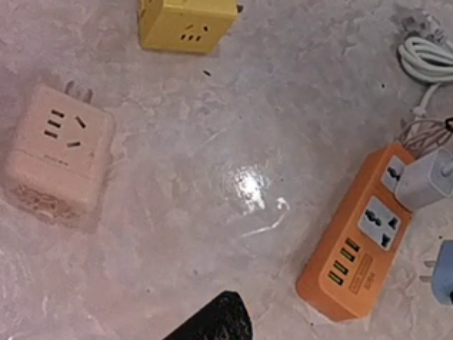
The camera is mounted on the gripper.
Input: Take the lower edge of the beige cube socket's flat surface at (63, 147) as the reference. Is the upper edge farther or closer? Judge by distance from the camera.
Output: farther
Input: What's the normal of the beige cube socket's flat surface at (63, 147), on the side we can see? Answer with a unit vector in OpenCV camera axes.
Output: [0.41, -0.31, -0.86]
